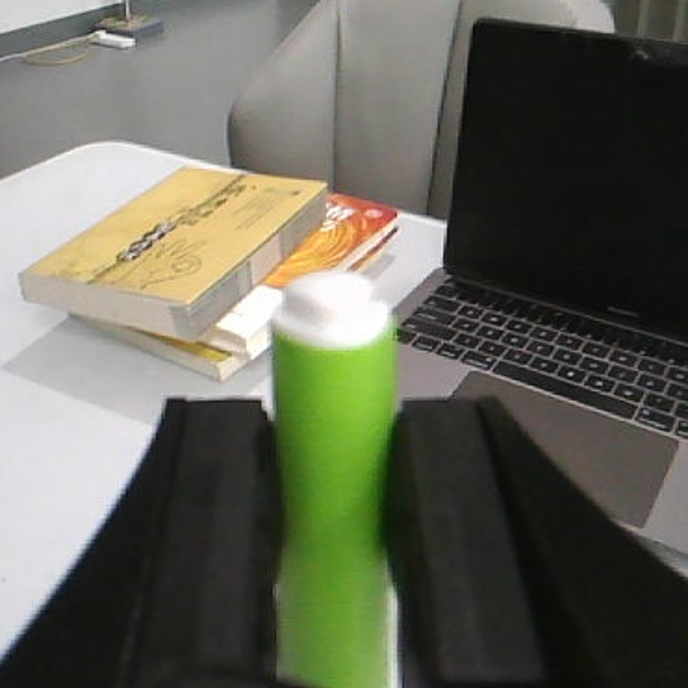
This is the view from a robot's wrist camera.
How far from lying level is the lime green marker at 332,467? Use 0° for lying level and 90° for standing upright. 80 degrees
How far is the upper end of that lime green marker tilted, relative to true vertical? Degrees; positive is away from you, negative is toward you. 10
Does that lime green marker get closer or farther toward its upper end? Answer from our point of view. closer
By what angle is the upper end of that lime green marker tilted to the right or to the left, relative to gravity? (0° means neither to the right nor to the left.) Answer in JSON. {"direction": "right", "degrees": 1}
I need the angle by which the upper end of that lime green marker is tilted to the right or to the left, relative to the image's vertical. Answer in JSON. {"direction": "none", "degrees": 0}
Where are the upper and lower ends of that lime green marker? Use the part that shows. 333,273 and 331,687
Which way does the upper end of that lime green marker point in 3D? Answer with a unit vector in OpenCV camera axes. (0.01, -0.91, -0.41)
